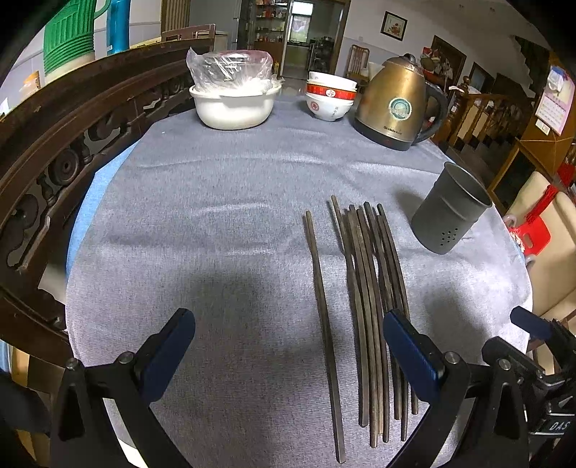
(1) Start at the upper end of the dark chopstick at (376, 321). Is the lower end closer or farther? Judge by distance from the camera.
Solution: closer
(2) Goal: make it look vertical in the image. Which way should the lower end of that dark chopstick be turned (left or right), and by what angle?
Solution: turn it 5 degrees left
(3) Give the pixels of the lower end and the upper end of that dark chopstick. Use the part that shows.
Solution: (378, 434) and (358, 207)
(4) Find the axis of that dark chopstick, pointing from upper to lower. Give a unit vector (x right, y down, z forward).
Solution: [-0.05, 0.78, -0.62]
